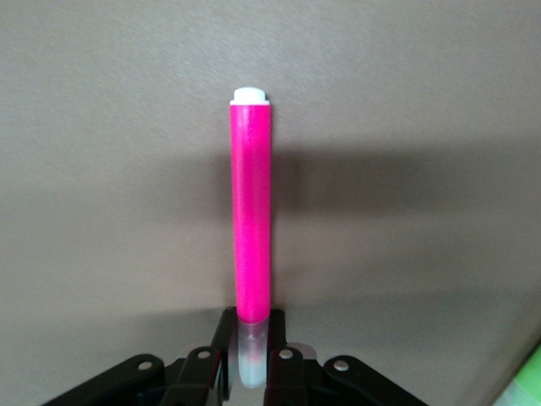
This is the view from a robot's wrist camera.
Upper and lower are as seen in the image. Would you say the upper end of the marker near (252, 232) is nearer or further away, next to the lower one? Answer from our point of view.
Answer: Nearer.
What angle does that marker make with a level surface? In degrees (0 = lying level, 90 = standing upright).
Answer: 2 degrees.
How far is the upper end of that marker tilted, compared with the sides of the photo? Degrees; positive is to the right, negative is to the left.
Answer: 0
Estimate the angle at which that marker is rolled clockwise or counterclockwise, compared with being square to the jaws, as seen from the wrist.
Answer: 2 degrees clockwise.
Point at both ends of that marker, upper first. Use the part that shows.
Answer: (251, 87) and (253, 387)
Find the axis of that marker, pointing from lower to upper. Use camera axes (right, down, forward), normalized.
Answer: (0.01, -0.95, -0.31)
